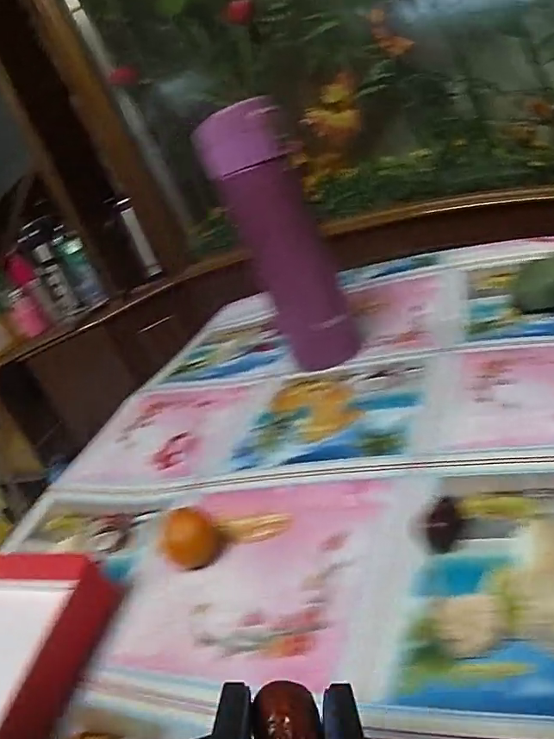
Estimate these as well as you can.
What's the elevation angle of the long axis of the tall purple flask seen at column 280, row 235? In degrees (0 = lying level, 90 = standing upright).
88 degrees
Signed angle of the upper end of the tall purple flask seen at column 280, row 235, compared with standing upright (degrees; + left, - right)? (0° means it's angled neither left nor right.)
2
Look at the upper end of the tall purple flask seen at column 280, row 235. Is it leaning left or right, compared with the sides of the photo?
left
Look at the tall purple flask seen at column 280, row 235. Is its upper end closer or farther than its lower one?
closer
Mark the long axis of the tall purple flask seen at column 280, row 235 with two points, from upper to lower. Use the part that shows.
column 221, row 109 and column 333, row 366
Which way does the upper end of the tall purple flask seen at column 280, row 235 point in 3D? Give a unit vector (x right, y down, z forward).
x=-0.37, y=-0.85, z=-0.37
